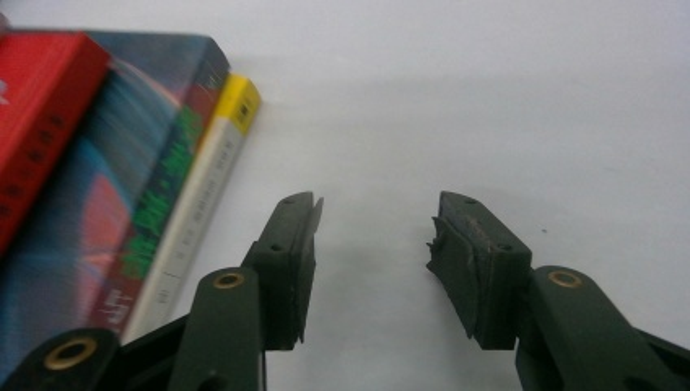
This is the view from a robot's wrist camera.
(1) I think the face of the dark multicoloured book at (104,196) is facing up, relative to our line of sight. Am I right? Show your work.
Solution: Normal (right, down, forward): [-0.13, -0.38, -0.92]
Result: yep
